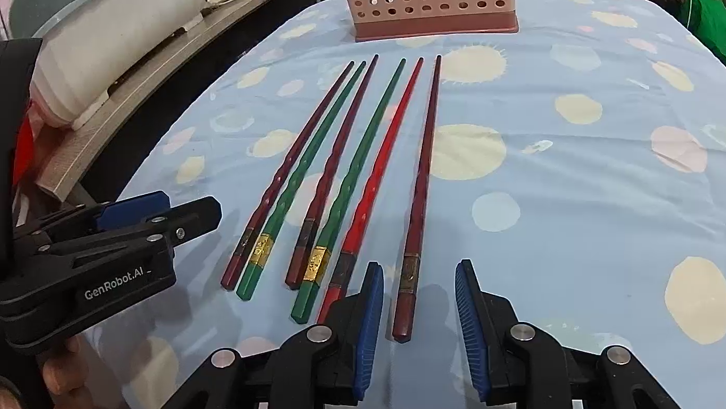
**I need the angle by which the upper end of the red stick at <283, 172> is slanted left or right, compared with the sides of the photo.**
29° right

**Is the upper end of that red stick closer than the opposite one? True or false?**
False

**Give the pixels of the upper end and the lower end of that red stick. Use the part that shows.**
<353, 61> and <225, 289>

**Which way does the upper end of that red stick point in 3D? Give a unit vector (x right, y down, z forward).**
(0.27, -0.79, 0.55)

